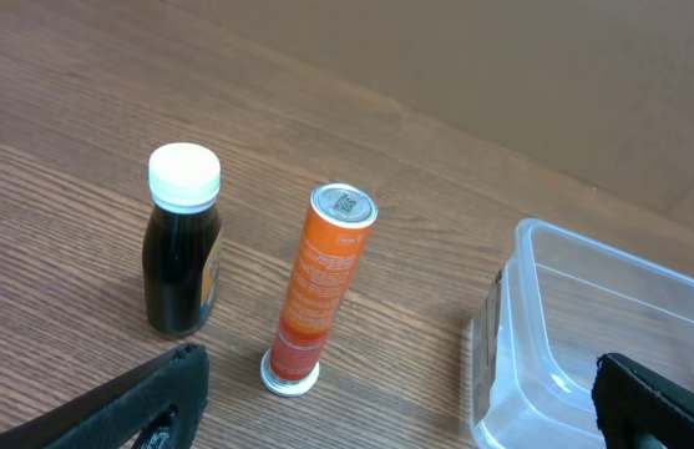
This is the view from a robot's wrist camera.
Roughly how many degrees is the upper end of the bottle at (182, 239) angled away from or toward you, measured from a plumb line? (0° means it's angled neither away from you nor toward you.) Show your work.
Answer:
Ends: upper (186, 143); lower (178, 337)
Axis, lower to upper (right, down, forward): (0.25, -0.78, -0.58)
Up: (0.25, -0.72, -0.64)
Result: 5° away from me
